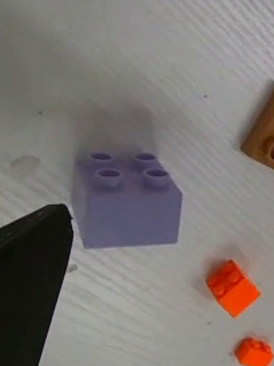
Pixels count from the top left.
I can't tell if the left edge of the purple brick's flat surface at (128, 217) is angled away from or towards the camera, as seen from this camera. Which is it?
Towards.
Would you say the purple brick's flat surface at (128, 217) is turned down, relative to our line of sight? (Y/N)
Y
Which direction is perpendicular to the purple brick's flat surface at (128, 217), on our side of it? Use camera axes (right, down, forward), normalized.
(0.24, 0.35, -0.91)
